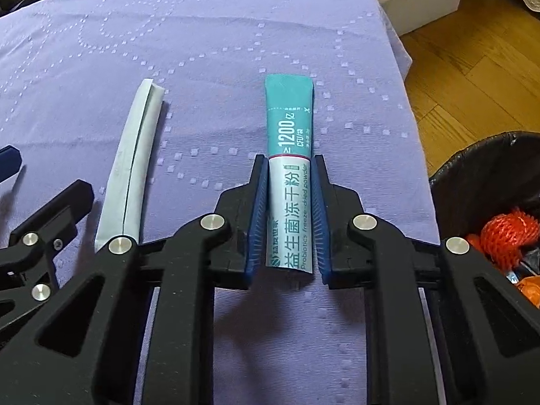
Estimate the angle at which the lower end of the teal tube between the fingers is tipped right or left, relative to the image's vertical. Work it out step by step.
Ends: lower column 288, row 273; upper column 290, row 74
Result: 1 deg left

